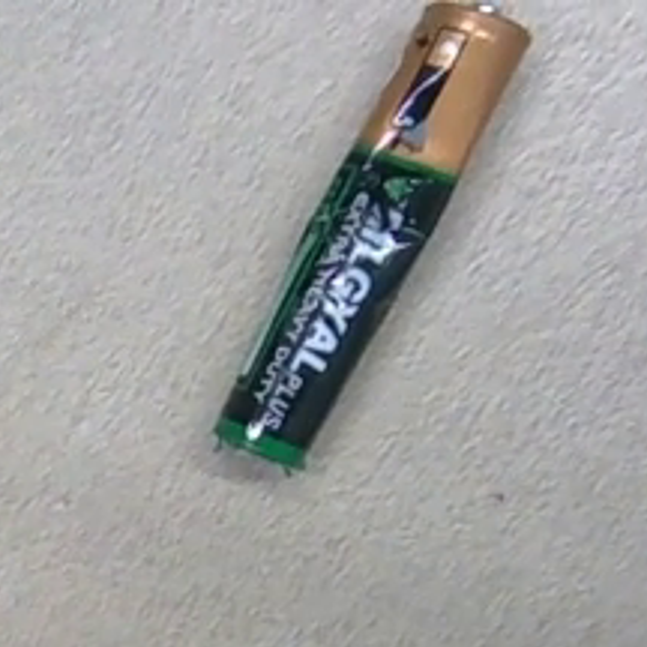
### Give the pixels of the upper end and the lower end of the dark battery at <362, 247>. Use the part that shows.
<489, 5> and <253, 454>

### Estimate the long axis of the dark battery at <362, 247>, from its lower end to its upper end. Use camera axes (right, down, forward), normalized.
[0.42, -0.91, 0.08]

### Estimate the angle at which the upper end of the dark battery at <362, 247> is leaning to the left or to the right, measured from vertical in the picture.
To the right by 28°

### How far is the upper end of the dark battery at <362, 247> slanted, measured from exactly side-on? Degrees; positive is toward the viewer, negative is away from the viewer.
-8

